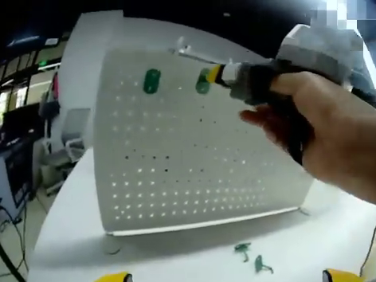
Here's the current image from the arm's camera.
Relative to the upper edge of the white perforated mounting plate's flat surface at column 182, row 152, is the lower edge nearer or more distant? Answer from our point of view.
more distant
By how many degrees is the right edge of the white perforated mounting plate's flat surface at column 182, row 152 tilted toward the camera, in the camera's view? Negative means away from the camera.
-18
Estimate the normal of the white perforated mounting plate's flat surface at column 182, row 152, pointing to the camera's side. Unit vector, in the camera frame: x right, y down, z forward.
(0.31, 0.23, -0.92)
